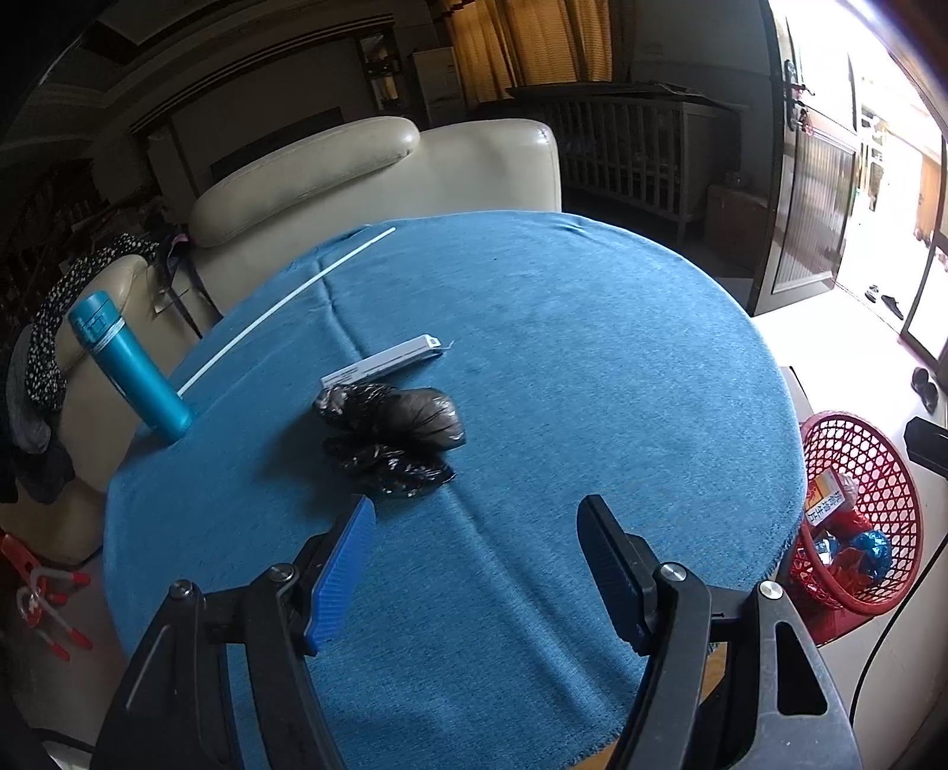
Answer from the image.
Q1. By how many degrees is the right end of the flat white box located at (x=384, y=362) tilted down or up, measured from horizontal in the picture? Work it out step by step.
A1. Ends: right (x=448, y=338); left (x=321, y=387)
Result: 21 deg up

